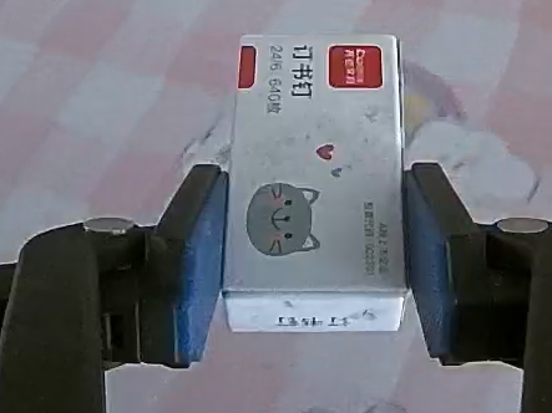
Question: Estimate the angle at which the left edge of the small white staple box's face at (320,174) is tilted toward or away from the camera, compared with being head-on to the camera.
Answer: Away from the camera by 1°

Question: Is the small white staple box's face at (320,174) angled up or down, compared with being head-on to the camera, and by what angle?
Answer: Up by 34°

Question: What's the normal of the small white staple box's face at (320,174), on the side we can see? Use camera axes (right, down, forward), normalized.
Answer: [-0.05, -0.53, -0.84]

